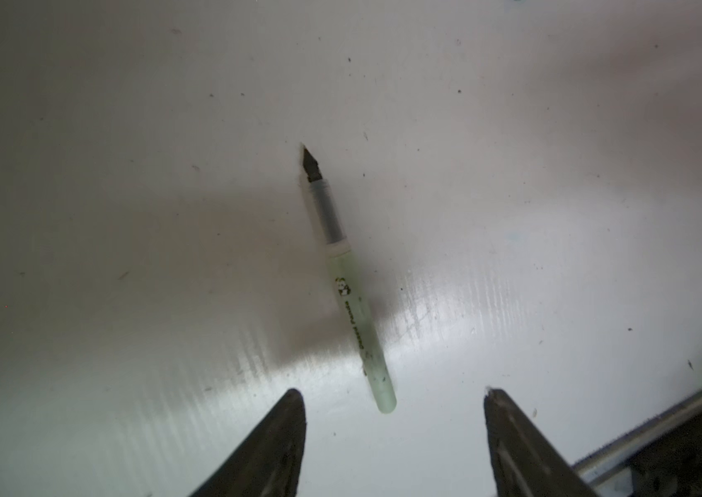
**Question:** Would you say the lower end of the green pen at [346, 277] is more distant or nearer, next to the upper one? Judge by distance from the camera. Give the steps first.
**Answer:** Ends: lower [388, 413]; upper [306, 147]
Axis, upper to lower (right, down, forward): (0.30, 0.94, 0.16)
Result: More distant

